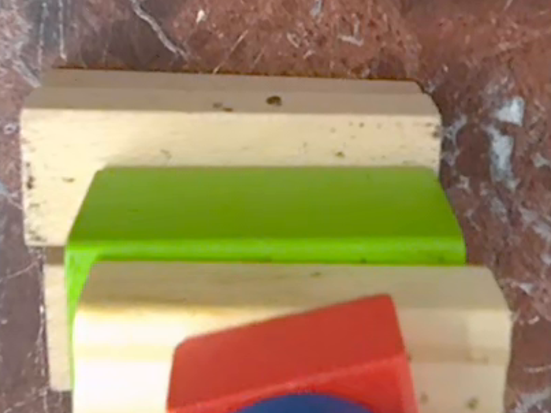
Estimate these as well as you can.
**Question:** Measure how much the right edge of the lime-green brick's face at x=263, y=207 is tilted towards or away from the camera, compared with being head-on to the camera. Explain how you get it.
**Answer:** Normal (right, down, forward): x=0.00, y=-0.90, z=-0.43
Result: 0°

